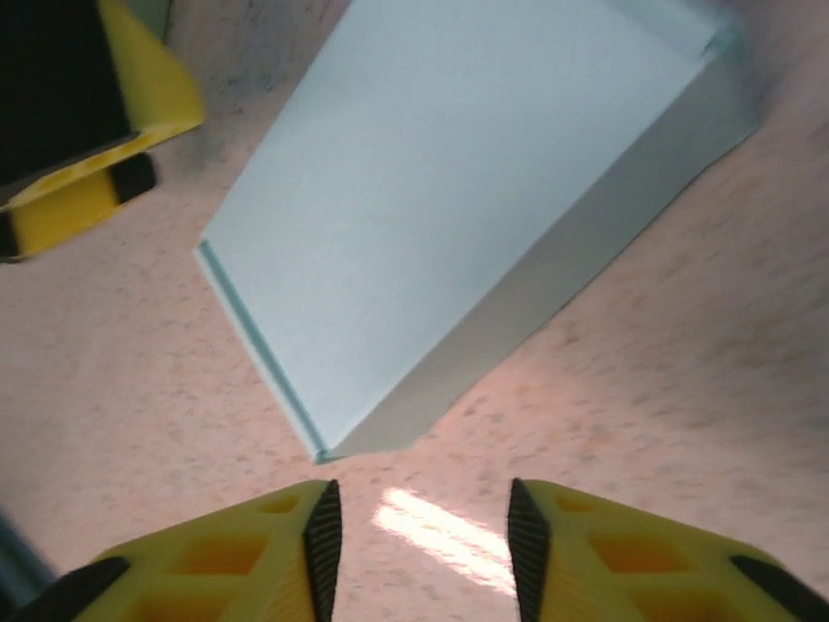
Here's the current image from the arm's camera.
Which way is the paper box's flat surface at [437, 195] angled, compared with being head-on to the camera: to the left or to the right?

Left

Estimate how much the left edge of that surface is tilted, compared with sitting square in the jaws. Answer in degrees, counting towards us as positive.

-33

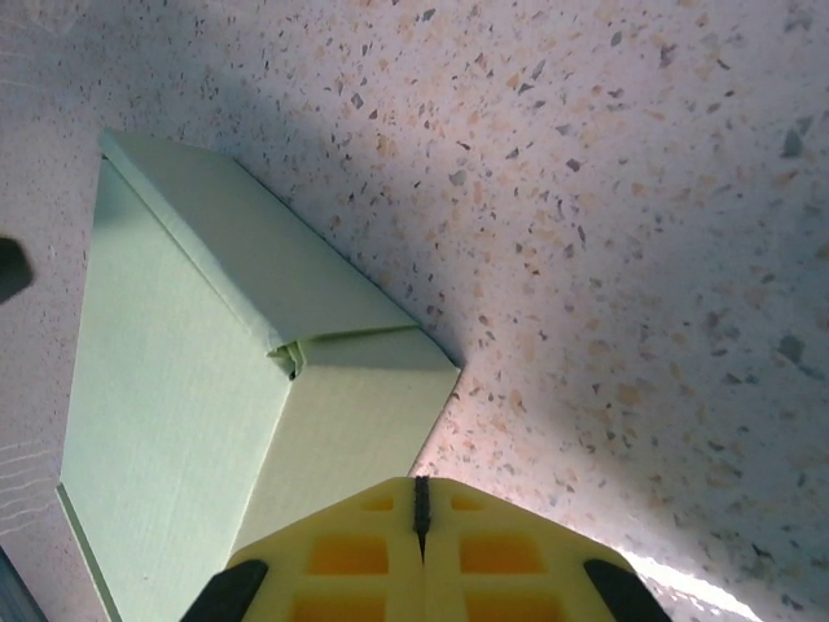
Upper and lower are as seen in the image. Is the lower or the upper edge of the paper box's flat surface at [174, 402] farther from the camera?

Lower

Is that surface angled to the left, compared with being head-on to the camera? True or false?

True

